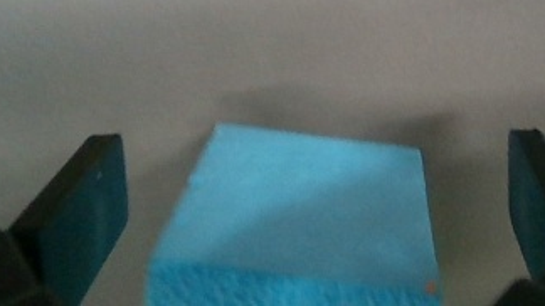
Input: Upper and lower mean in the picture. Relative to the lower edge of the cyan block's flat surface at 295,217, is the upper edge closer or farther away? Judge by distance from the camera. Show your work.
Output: Normal (right, down, forward): x=0.03, y=-0.85, z=-0.53
Result: farther away
